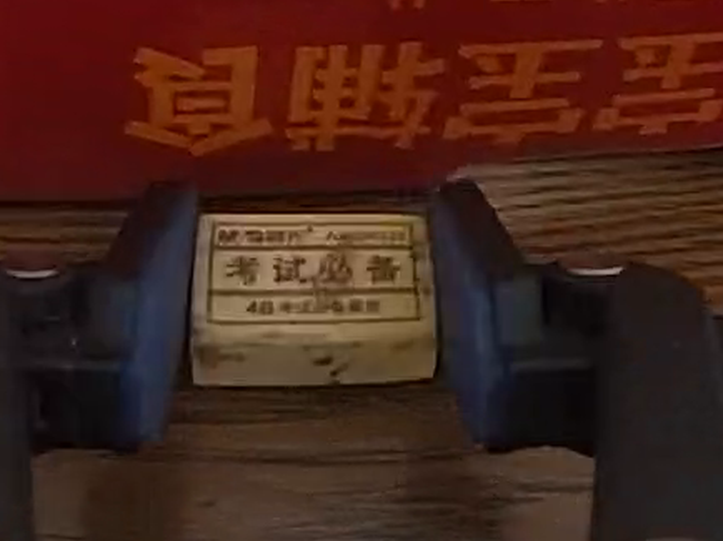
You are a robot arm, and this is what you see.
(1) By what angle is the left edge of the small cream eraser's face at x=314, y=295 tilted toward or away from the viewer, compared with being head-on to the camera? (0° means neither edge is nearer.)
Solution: 0°.
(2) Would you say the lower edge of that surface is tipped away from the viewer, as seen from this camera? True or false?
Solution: False.
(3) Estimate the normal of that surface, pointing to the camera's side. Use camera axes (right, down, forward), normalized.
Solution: x=0.02, y=-0.62, z=-0.78
